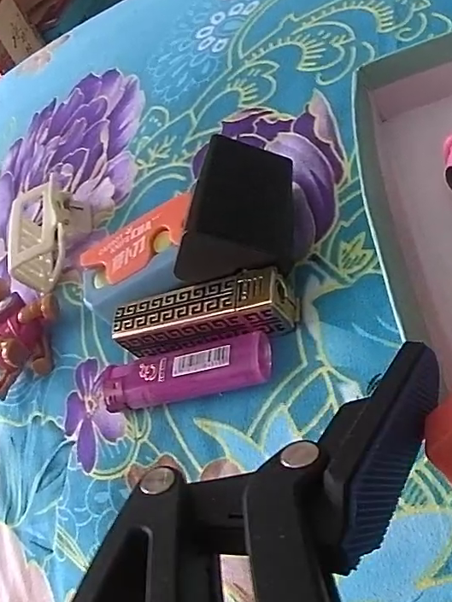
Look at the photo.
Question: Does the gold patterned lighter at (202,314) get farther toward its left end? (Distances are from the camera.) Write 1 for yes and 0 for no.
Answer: 1

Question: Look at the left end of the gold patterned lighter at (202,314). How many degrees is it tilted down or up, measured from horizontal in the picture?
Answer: down by 14 degrees

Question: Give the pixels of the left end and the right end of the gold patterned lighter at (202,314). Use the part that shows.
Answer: (112,337) and (293,291)

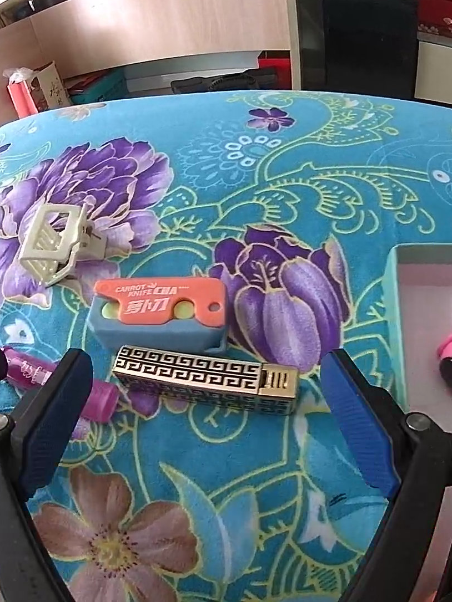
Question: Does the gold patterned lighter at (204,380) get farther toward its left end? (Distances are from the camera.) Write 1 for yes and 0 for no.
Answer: 1

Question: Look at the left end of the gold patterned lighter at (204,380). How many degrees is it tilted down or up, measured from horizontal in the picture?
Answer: up by 10 degrees

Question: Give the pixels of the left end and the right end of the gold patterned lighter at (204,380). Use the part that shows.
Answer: (113,361) and (296,393)

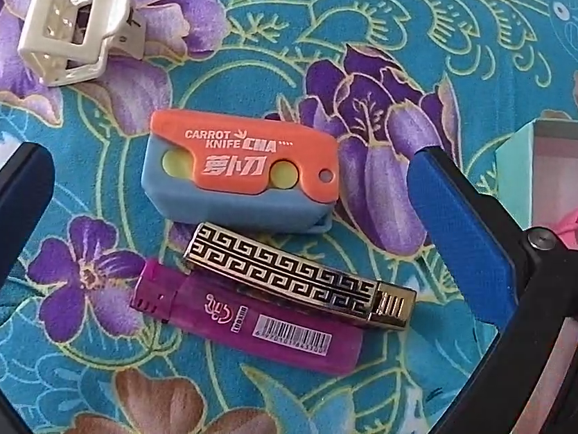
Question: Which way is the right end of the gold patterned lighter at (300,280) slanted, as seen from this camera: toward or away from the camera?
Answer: away

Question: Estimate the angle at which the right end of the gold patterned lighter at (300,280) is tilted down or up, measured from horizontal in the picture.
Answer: down by 20 degrees

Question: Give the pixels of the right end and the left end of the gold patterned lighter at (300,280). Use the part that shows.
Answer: (411,314) and (192,236)

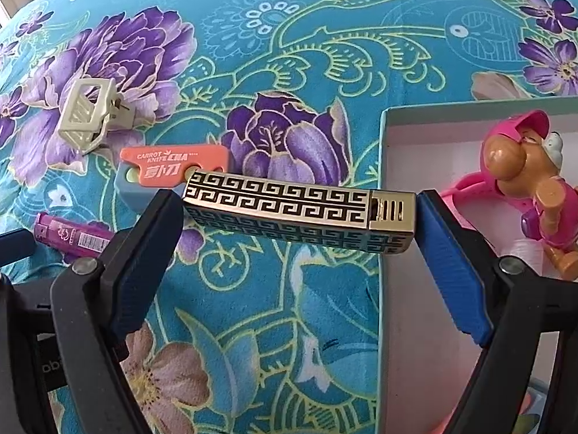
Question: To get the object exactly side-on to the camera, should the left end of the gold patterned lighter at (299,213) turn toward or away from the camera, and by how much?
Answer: turn it toward the camera by 6 degrees

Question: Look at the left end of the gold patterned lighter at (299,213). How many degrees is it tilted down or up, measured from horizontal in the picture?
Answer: up by 10 degrees

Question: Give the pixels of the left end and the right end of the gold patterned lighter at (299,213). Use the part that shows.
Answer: (184,188) and (414,229)

